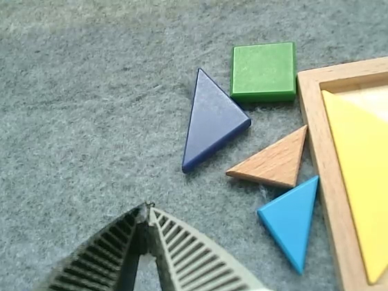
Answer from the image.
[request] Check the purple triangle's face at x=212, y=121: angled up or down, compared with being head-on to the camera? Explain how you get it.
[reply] Normal (right, down, forward): [-0.16, -0.39, -0.91]
Result: Up.
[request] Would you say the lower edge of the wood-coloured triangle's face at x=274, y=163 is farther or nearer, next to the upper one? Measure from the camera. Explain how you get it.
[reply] Normal (right, down, forward): [-0.16, -0.39, -0.91]
Result: Nearer.
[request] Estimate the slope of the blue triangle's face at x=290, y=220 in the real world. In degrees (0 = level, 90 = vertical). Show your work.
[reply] Normal (right, down, forward): [-0.20, -0.38, -0.90]
Up: [-0.17, -0.39, -0.90]
Result: 2°.
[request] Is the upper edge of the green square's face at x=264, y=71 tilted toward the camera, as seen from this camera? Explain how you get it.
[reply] Normal (right, down, forward): [-0.17, -0.39, -0.90]
Result: No.
